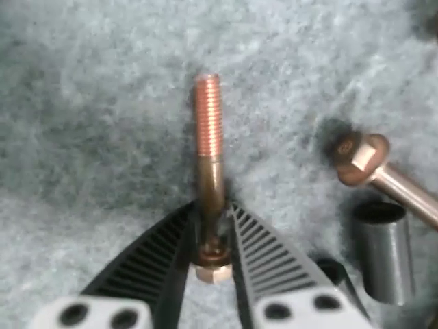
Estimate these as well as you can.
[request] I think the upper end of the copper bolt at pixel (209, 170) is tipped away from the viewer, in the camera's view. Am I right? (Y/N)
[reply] N
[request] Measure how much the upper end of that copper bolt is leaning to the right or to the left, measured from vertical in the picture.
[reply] 2 deg left
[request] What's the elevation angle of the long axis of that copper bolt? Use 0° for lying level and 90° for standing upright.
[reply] 0 deg
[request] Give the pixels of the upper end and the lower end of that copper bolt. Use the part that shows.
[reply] (206, 74) and (213, 268)
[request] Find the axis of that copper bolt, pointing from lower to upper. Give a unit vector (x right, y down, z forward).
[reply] x=-0.02, y=-0.95, z=-0.30
